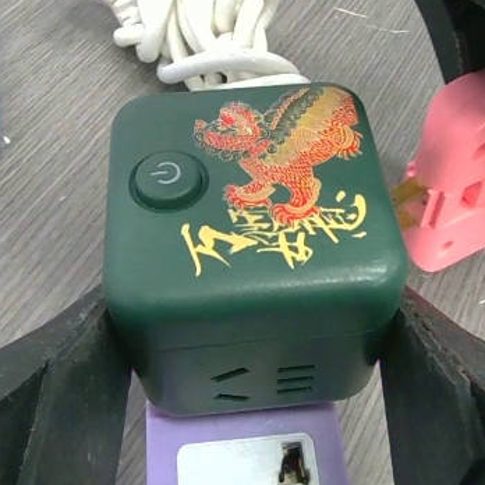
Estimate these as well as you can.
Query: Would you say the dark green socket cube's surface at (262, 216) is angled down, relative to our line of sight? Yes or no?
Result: no
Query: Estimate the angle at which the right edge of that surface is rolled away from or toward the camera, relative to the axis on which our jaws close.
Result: toward by 1°
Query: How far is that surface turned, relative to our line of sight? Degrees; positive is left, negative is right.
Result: 1
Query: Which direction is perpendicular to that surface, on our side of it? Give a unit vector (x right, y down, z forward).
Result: [-0.04, -0.55, -0.84]
